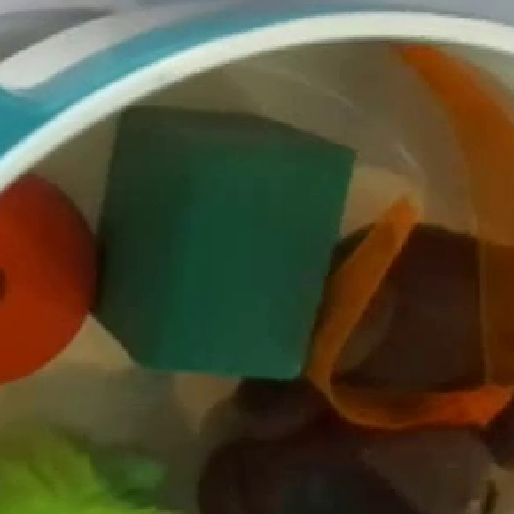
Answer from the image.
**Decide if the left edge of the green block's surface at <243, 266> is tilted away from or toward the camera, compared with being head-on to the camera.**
Toward

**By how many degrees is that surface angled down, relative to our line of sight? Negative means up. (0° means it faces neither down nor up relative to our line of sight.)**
16

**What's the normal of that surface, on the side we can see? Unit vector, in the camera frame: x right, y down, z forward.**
(0.35, 0.25, -0.90)

